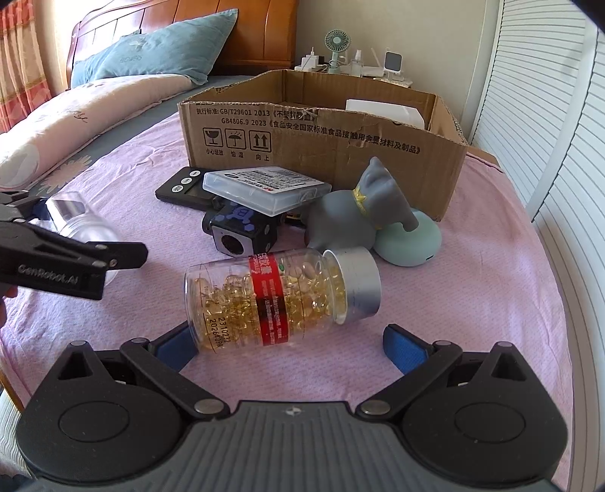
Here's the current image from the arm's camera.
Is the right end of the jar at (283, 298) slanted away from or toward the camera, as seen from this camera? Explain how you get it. Ends: right (379, 278); left (187, 314)
Axis, left to right (right, down, forward): [0.96, -0.15, 0.24]
Result: away from the camera
